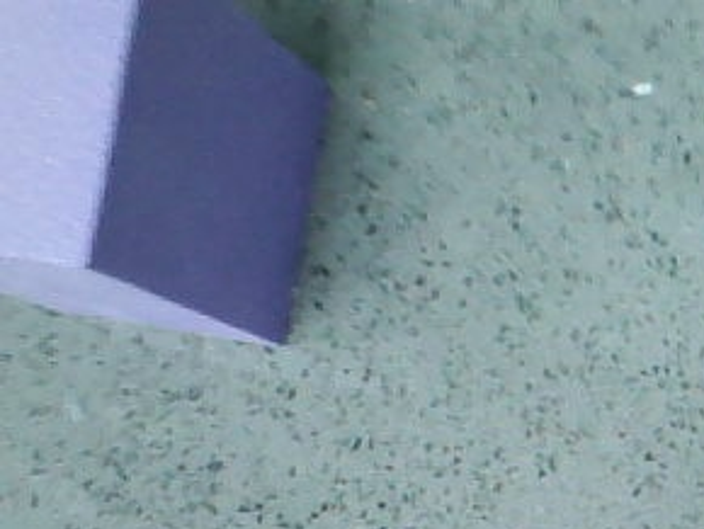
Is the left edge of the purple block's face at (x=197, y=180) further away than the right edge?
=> no
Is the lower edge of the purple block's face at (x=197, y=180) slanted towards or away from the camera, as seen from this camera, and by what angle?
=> 5° away
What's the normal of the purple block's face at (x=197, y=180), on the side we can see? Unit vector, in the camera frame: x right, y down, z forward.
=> [0.85, 0.09, -0.52]
